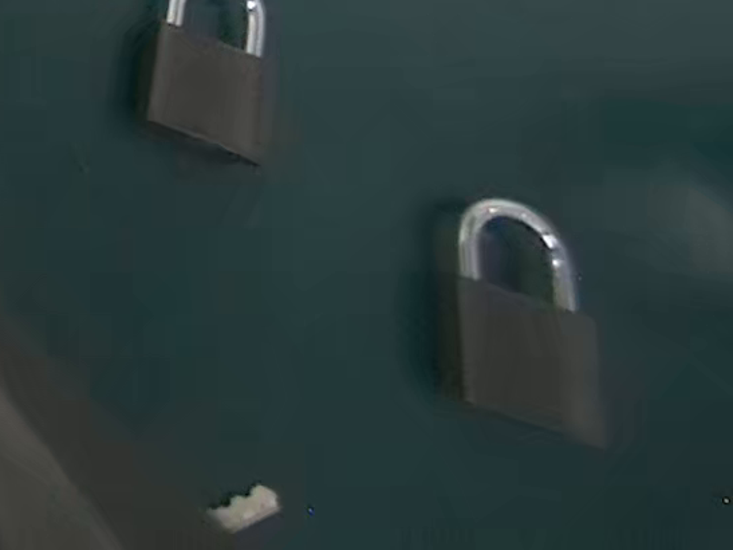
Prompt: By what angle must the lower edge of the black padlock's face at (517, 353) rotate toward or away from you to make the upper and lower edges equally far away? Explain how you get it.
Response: Normal (right, down, forward): (0.54, -0.02, -0.84)
Result: 0°

